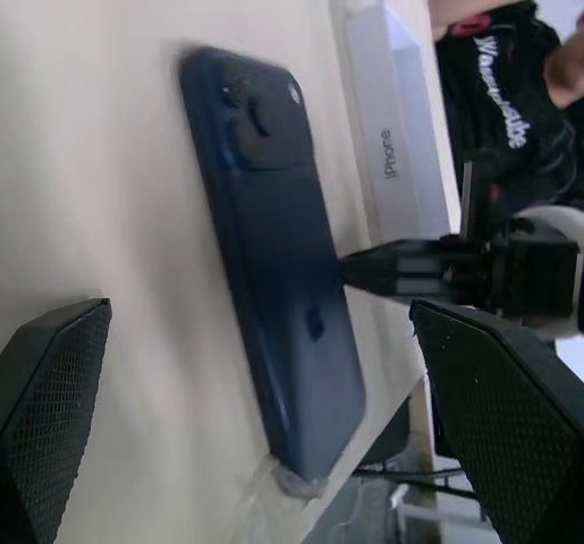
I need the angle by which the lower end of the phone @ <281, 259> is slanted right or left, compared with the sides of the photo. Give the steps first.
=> Ends: lower <334, 478>; upper <227, 40>
Result: Right by 14°
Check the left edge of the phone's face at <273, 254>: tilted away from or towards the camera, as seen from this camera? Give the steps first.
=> Normal (right, down, forward): [0.86, -0.09, -0.50]
Result: Towards the camera
